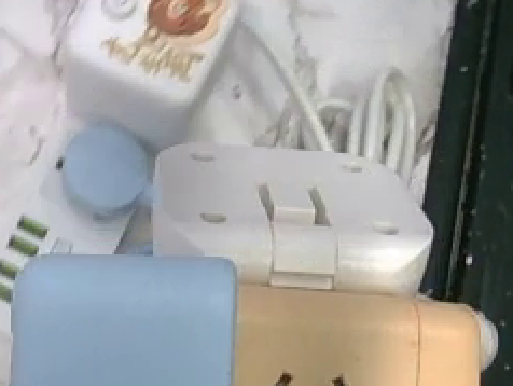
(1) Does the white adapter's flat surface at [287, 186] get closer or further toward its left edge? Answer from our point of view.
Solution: closer
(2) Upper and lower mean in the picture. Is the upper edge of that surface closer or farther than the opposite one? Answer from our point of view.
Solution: farther
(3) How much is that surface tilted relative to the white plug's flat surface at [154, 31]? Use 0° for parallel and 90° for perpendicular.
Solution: 49°
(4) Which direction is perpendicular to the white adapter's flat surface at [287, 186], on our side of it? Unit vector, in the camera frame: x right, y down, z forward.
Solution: [0.14, -0.90, -0.41]
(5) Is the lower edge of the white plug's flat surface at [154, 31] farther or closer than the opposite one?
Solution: closer
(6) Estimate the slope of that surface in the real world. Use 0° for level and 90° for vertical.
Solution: 9°
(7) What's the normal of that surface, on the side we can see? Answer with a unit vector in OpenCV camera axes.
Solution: [0.12, -0.27, -0.96]
